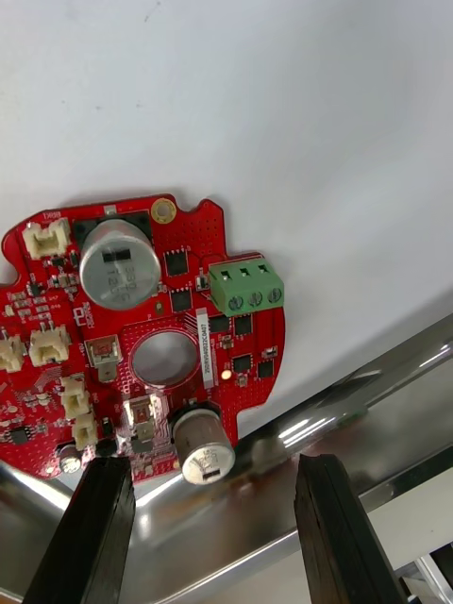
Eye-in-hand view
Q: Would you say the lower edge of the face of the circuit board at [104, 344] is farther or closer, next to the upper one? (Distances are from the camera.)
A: Farther.
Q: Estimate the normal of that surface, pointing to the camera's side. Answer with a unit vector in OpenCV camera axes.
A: (0.31, 0.43, -0.85)
